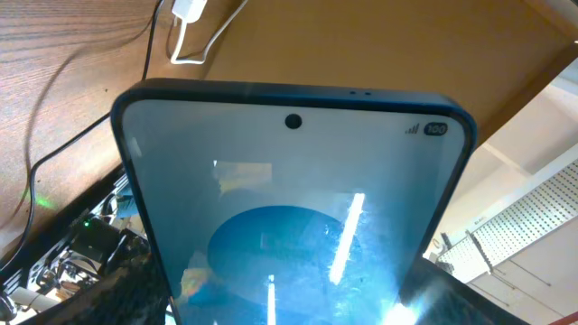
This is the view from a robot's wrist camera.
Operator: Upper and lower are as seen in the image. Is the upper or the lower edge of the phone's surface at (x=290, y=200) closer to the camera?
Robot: the upper edge
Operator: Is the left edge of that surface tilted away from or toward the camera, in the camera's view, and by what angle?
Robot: 1 deg away from the camera
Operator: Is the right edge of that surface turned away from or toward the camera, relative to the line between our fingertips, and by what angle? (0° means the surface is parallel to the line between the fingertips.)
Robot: 1 deg toward the camera
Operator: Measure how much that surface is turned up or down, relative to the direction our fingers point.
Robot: 1 deg down
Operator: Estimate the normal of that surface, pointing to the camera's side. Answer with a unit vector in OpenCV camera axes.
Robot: [-0.01, 0.46, -0.89]
